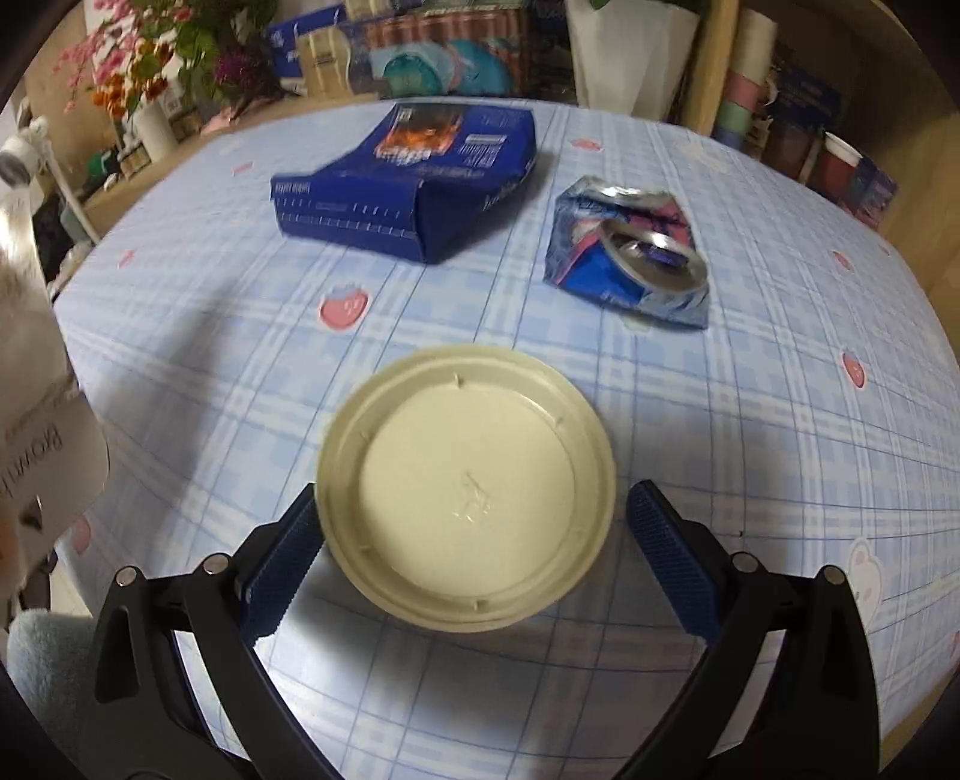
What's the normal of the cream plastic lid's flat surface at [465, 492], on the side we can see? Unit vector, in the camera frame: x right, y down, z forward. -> (-0.05, -0.42, -0.91)
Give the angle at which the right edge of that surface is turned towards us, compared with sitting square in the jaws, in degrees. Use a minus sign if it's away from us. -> 3
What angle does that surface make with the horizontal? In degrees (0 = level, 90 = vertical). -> 6°
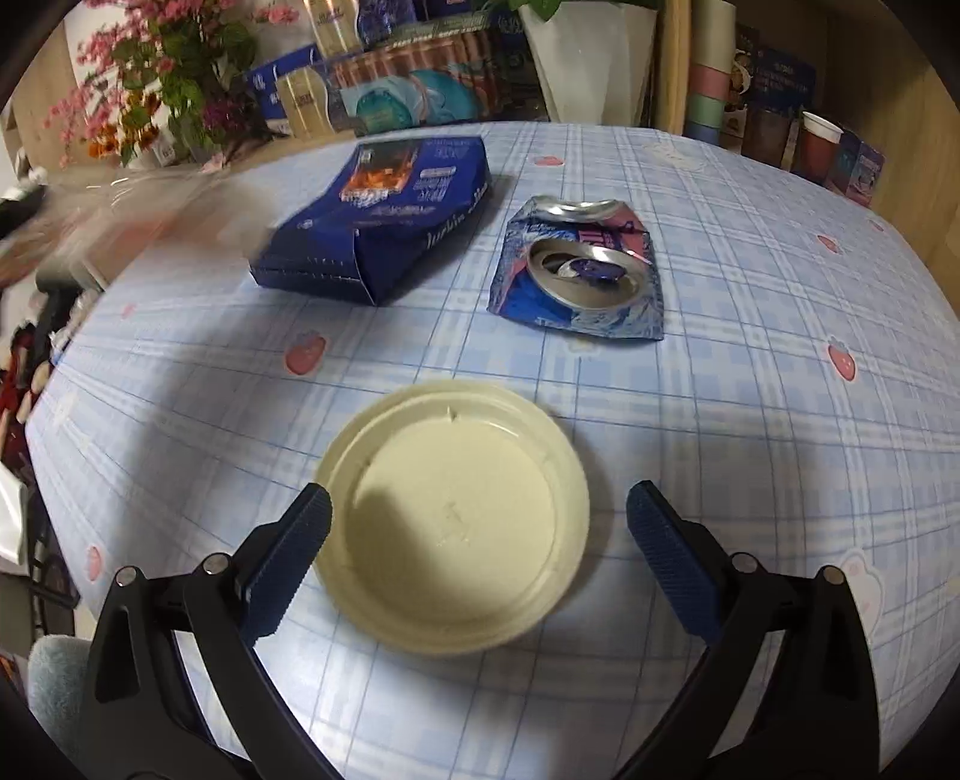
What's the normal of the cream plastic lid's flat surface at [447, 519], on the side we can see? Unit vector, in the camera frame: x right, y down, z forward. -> (-0.11, -0.53, -0.84)
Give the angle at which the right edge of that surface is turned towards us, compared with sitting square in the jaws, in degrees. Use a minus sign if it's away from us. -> 7
